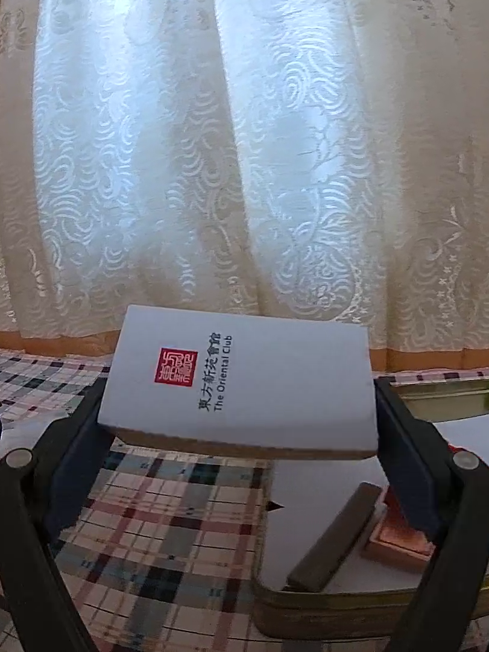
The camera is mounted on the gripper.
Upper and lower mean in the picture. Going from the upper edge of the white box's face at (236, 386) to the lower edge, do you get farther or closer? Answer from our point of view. Closer
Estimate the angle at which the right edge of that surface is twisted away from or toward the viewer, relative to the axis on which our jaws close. Toward by 1 degree
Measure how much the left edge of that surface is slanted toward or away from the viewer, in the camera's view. Away by 1 degree
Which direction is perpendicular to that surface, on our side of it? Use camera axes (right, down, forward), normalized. [0.00, -0.48, -0.88]
